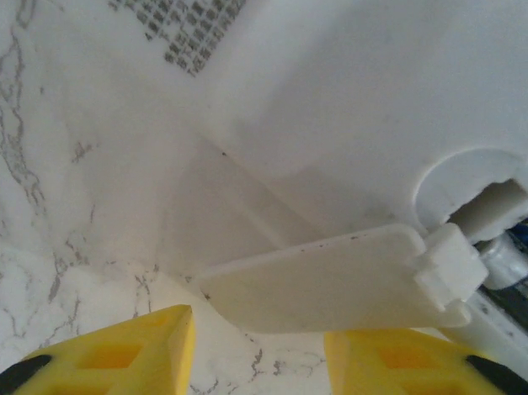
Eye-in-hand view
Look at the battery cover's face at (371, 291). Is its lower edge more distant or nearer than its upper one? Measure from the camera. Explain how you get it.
Normal (right, down, forward): (-0.31, 0.56, -0.77)
Result: More distant.
